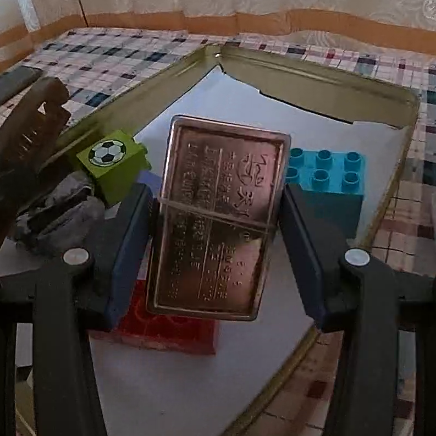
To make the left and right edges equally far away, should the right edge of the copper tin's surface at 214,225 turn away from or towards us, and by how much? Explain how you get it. Normal (right, down, forward): (0.06, 0.20, -0.98)
Result: Turn it towards us by 3°
